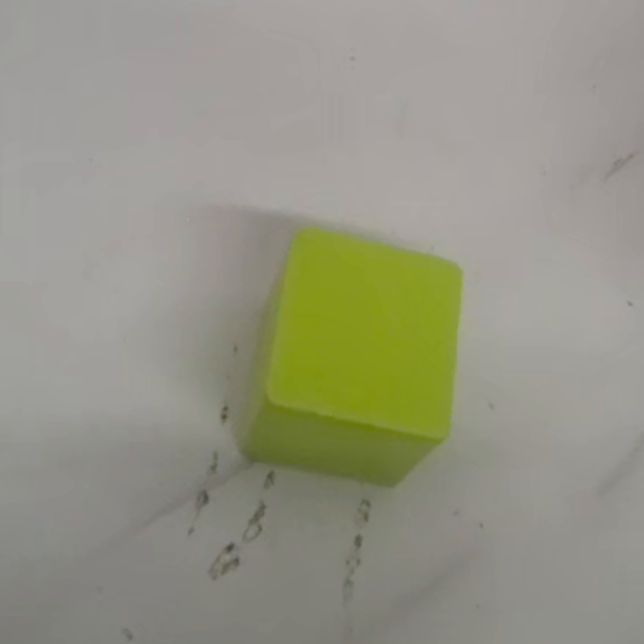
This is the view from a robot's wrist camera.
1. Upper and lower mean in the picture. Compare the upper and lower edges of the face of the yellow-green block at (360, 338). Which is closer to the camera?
Lower.
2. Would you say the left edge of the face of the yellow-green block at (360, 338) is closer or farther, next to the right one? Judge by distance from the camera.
Closer.
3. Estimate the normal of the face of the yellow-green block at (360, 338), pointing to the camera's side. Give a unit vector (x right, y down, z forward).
[0.20, -0.34, -0.92]
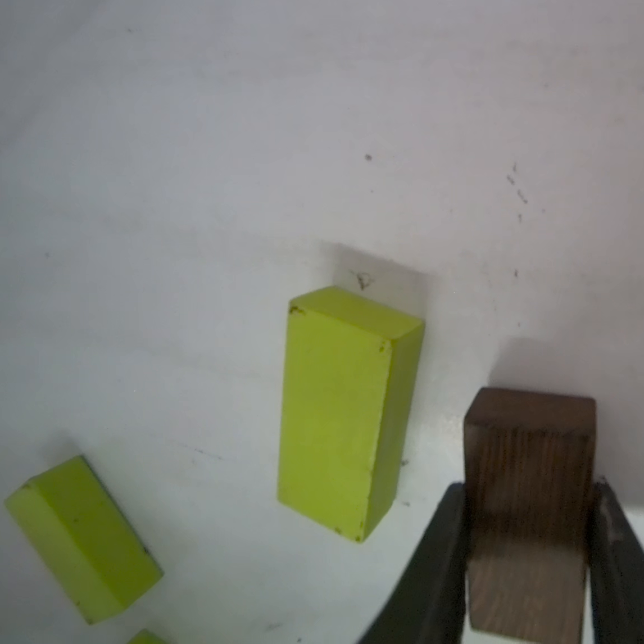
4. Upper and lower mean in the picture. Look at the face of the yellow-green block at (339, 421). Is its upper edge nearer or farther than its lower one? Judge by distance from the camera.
Nearer.
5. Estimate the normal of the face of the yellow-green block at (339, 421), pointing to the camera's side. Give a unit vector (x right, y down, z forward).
[-0.64, 0.32, -0.70]
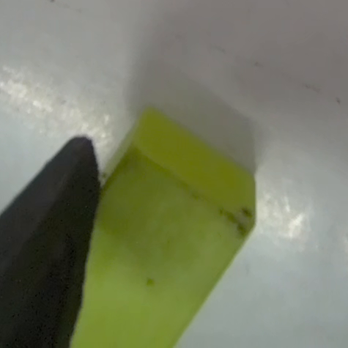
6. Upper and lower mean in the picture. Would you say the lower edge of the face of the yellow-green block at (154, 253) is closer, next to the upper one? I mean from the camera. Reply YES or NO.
NO
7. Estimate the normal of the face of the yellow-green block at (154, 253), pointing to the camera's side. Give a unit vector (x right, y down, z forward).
[-0.12, 0.53, -0.84]
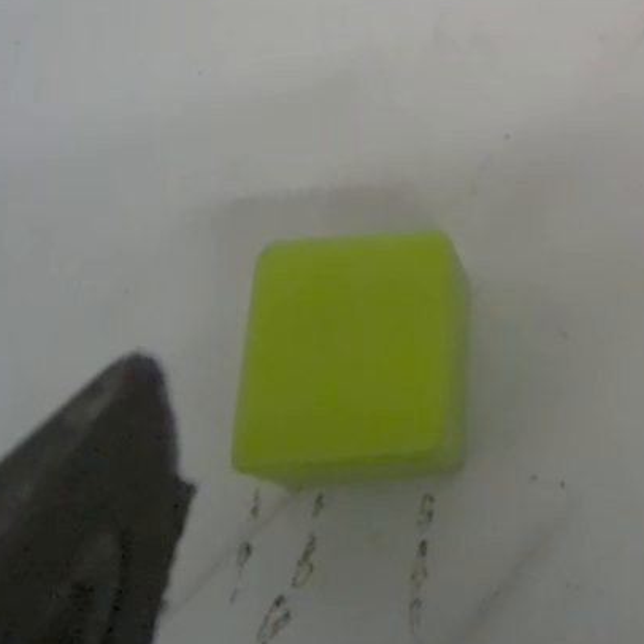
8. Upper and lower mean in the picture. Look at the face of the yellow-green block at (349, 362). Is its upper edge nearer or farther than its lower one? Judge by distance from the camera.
Farther.
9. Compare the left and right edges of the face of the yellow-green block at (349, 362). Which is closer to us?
Right.
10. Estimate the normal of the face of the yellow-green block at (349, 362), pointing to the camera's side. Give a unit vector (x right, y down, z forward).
[-0.21, -0.17, -0.96]
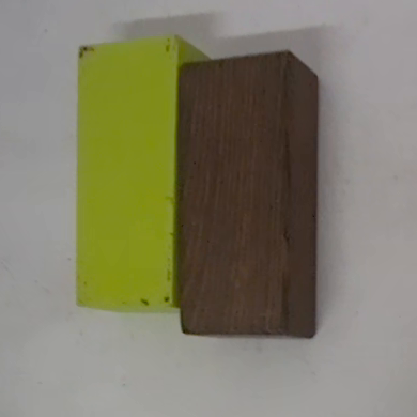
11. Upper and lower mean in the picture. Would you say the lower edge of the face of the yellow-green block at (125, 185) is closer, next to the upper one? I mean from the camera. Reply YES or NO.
YES
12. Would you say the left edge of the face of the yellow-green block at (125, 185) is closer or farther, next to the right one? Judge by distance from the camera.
Farther.
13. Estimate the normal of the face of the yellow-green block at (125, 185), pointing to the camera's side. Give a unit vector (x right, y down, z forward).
[-0.59, -0.20, -0.78]
